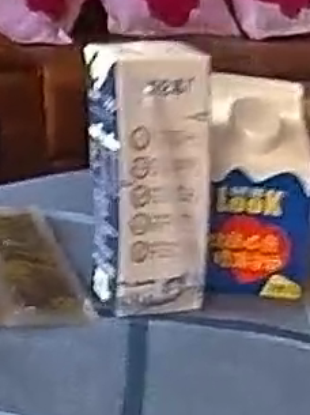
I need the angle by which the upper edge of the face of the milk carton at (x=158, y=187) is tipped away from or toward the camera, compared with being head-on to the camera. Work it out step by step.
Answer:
Normal (right, down, forward): x=0.42, y=0.33, z=-0.85
Result: 20° toward
